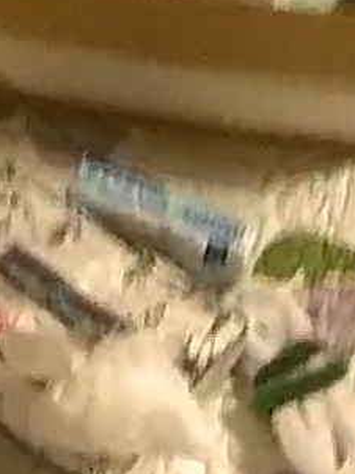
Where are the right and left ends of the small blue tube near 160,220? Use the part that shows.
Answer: 250,264 and 72,173
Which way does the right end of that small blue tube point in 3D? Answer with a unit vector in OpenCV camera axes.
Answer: [0.88, 0.47, -0.08]
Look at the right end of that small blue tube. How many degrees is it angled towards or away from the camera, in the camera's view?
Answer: 6 deg towards
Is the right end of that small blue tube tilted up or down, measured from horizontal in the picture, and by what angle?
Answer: 27 deg down
